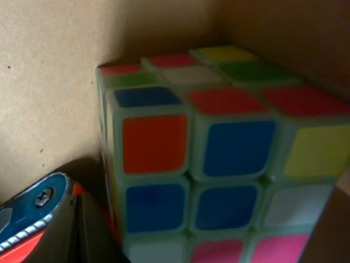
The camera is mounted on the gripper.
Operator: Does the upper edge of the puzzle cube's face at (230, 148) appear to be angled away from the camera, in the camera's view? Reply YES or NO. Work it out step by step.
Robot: Normal (right, down, forward): x=0.25, y=0.53, z=-0.81
Result: NO
